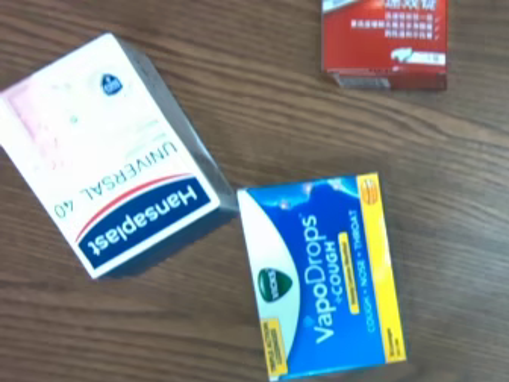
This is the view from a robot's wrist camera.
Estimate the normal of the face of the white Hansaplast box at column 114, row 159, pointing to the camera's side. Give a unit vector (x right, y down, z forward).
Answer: x=-0.34, y=-0.11, z=-0.93
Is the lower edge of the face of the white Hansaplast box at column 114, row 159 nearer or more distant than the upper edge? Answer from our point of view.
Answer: nearer
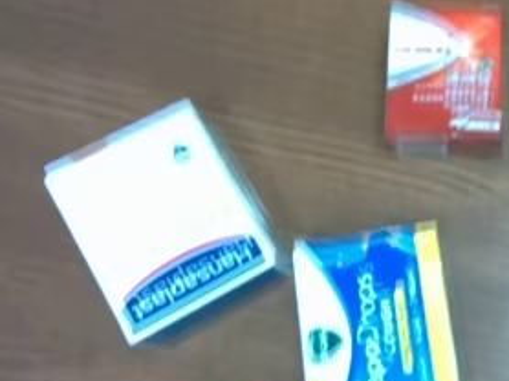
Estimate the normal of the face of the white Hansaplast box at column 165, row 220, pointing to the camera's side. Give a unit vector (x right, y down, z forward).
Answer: x=-0.34, y=-0.30, z=-0.89
